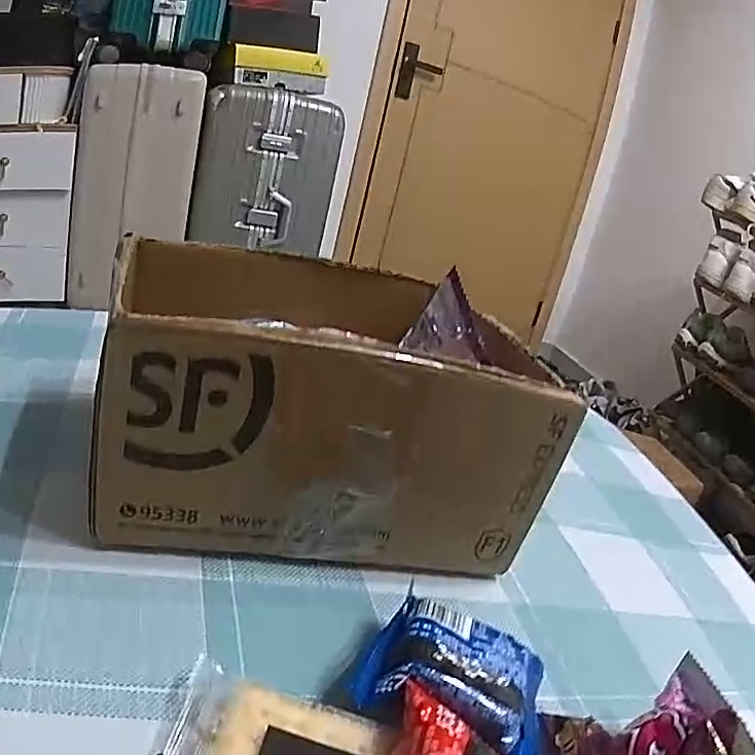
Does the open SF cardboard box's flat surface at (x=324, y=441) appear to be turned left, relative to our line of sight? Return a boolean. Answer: False
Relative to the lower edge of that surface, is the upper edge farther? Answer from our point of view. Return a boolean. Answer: False
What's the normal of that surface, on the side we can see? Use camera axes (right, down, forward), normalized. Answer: x=0.26, y=0.40, z=-0.88
